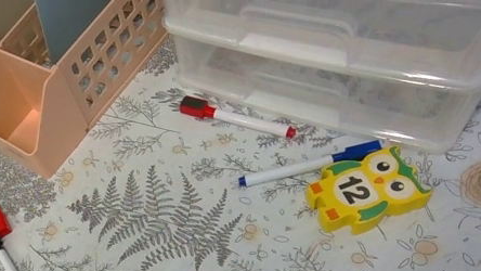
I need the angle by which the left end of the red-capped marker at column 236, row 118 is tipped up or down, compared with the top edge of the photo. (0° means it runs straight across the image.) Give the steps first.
Ends: left column 180, row 104; right column 295, row 134
Result: Up by 15 deg.
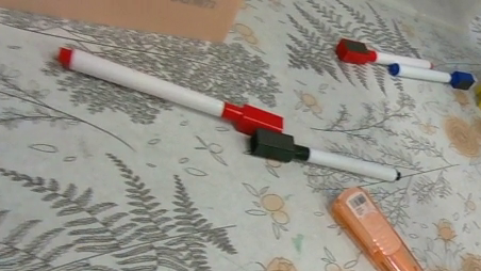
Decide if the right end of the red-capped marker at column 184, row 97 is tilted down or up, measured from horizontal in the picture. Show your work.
Ends: right column 282, row 130; left column 58, row 53
Result: Down.
